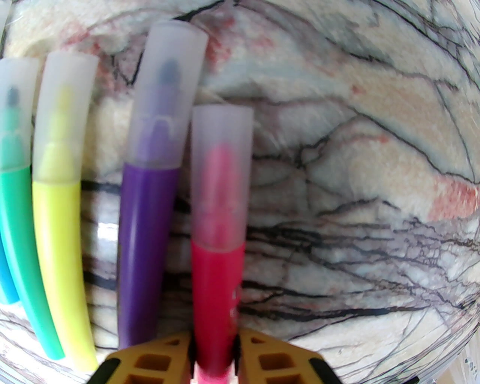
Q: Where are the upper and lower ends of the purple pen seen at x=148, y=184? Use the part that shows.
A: x=181, y=21 and x=138, y=350
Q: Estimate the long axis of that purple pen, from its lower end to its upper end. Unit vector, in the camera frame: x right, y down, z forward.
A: x=0.20, y=-0.97, z=-0.16
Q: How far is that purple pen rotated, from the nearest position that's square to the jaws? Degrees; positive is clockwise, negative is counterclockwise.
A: 11
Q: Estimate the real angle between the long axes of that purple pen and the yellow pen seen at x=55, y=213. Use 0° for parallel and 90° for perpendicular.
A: 3°
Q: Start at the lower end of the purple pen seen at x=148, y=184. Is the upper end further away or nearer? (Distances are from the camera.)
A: Nearer
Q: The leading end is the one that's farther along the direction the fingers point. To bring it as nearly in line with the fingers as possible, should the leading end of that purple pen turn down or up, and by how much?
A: Turn it 74° down
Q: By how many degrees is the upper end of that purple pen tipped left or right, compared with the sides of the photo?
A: 8° right
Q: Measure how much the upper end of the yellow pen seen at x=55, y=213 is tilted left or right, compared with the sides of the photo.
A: 3° left
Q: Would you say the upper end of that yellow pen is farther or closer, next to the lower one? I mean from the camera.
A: Closer
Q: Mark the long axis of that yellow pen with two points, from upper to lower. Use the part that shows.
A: x=72, y=51 and x=87, y=371
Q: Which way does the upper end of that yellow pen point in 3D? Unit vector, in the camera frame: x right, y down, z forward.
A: x=0.17, y=-0.96, z=-0.21
